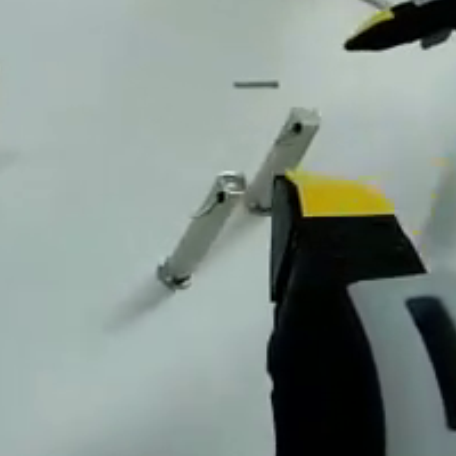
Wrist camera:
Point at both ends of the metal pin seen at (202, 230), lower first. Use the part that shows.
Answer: (166, 286) and (236, 173)
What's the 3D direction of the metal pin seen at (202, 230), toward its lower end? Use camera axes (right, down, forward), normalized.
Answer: (-0.39, 0.65, 0.65)
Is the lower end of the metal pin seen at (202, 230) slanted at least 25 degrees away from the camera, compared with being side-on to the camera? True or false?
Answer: True
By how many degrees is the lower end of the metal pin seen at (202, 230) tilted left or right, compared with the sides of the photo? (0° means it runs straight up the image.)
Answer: 32 degrees left
